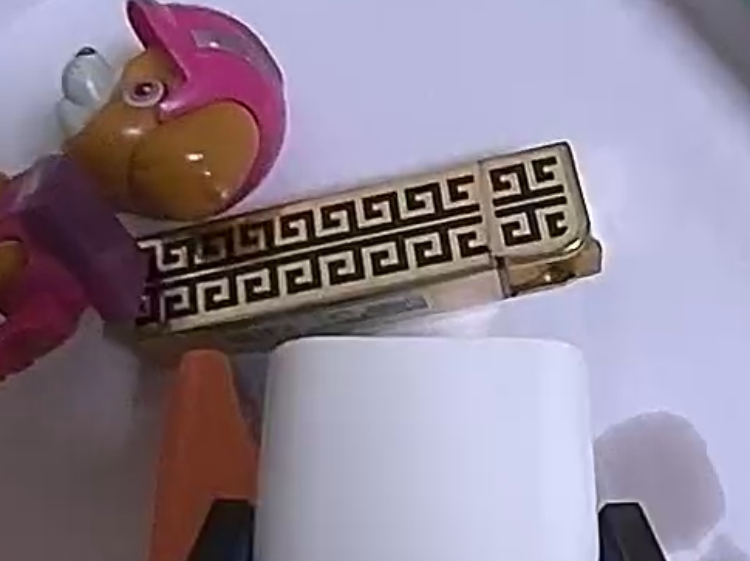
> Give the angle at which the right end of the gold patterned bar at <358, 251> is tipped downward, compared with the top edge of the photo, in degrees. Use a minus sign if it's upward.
-14
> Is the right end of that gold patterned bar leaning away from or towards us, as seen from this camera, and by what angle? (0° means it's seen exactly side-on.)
8 deg towards
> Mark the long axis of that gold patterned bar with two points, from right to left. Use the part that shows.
<589, 194> and <128, 310>
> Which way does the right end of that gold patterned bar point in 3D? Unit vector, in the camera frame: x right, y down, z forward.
[0.96, -0.24, -0.12]
